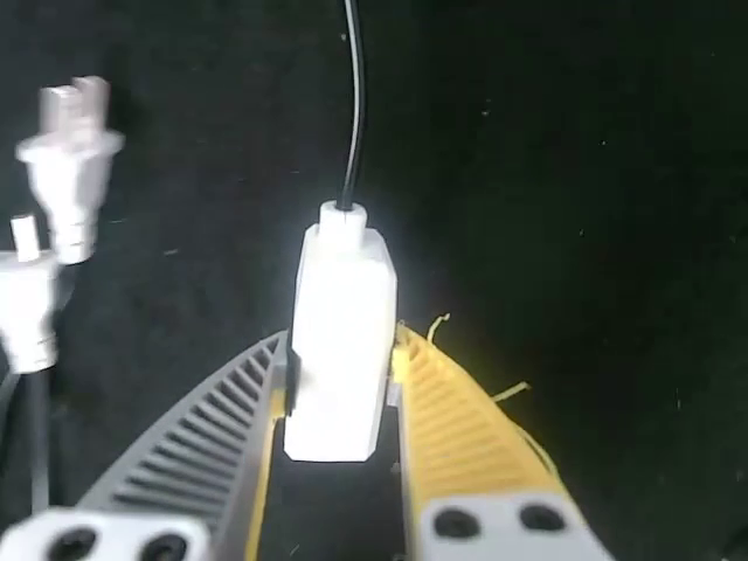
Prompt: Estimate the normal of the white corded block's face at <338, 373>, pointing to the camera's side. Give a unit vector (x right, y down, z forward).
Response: x=0.05, y=0.39, z=-0.92

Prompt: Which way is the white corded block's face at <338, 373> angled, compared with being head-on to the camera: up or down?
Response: Down

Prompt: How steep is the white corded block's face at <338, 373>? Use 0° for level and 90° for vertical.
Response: 3 degrees

